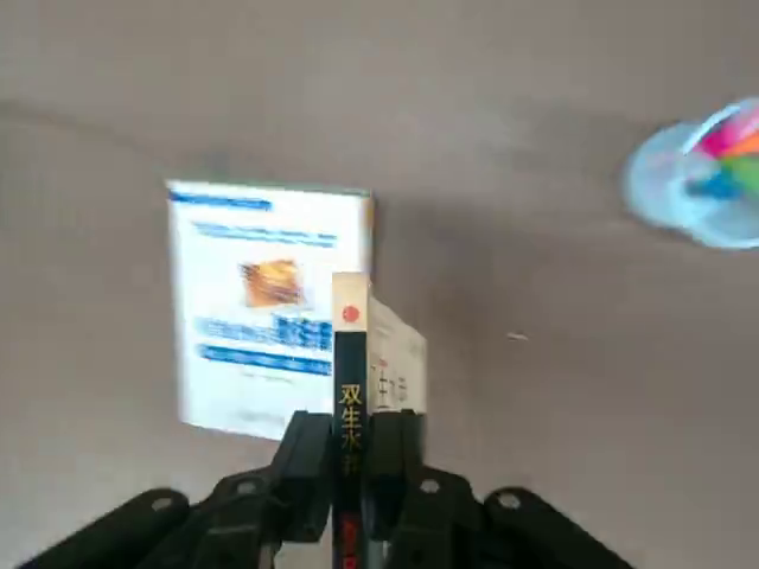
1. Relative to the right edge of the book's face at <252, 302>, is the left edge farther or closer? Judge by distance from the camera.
Farther
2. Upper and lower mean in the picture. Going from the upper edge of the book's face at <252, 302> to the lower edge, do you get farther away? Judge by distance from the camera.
Yes
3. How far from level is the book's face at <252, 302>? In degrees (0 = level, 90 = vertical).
1 degree
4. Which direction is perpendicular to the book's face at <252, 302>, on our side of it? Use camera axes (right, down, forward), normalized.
(-0.18, 0.24, -0.95)
